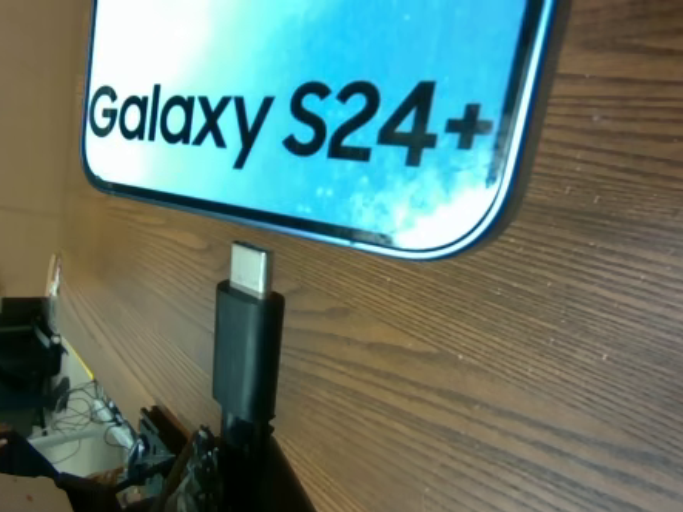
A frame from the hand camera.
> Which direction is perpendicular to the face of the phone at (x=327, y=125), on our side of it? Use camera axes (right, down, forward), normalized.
[-0.48, 0.02, -0.88]
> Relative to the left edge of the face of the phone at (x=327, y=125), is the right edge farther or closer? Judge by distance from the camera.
Closer.
